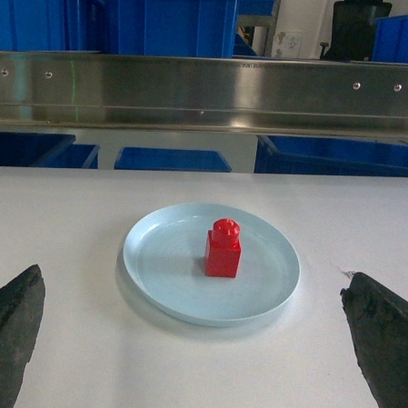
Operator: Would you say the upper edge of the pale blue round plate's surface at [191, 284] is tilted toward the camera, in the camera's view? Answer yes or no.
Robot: No
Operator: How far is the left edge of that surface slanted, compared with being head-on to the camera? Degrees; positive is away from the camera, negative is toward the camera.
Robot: -6
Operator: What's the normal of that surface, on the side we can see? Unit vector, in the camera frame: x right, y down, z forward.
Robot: x=0.08, y=-0.83, z=-0.55
